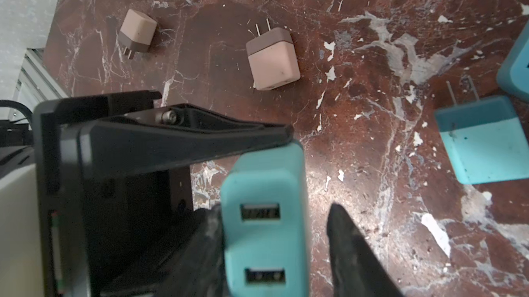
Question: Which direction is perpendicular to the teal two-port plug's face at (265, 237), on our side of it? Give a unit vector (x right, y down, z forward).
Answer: [-0.15, 0.27, -0.95]

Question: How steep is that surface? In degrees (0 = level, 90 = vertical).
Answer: 24 degrees

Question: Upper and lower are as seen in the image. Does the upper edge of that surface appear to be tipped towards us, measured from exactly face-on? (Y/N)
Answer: Y

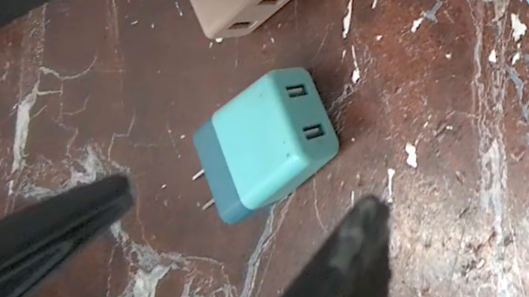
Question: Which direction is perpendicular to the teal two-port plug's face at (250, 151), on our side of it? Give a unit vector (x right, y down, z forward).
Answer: [-0.65, 0.11, -0.75]

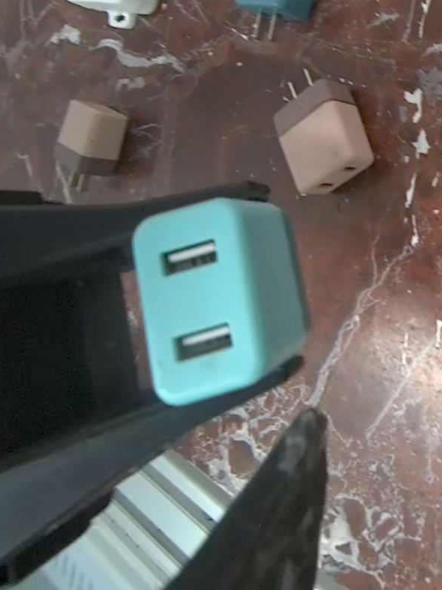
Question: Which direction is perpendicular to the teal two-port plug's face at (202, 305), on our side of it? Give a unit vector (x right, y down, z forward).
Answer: [-0.37, 0.09, -0.93]

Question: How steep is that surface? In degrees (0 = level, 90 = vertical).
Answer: 29 degrees

